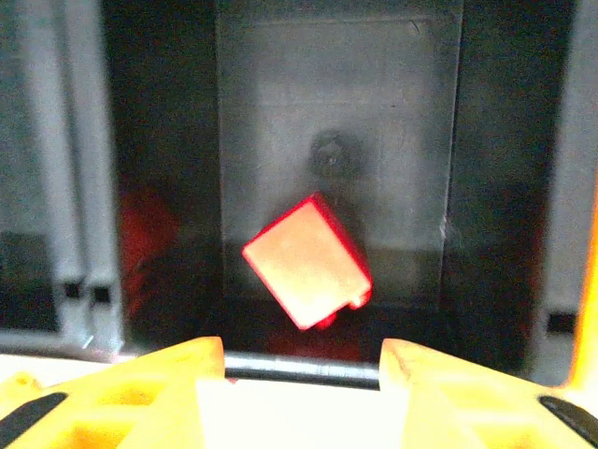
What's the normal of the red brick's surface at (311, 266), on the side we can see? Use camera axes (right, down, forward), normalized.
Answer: x=-0.10, y=0.18, z=-0.98
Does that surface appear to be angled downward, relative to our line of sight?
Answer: Yes.
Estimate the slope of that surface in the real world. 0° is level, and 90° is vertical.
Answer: 3°.
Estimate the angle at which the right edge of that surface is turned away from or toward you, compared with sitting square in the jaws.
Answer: 5° toward me.
